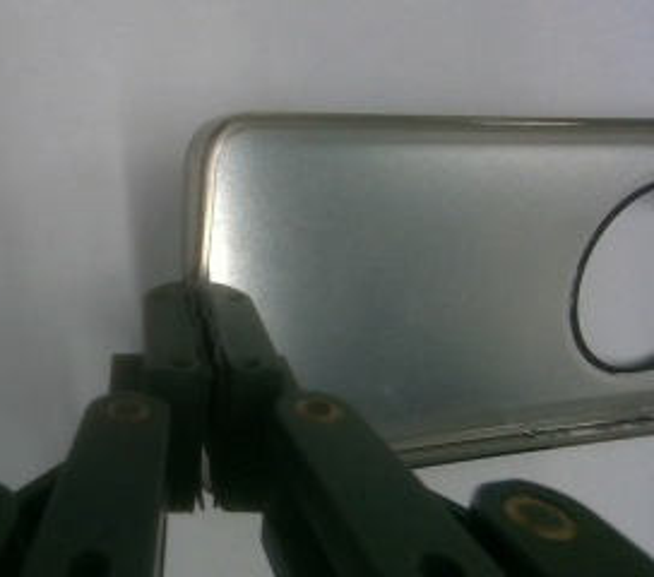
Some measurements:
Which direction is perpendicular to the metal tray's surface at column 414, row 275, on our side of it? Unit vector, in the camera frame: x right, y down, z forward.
[0.42, 0.18, -0.89]
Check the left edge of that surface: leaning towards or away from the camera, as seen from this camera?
Towards
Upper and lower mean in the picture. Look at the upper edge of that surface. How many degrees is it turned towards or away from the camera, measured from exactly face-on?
11 degrees towards
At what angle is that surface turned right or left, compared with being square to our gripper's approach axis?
6 degrees right
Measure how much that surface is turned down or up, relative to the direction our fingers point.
8 degrees up
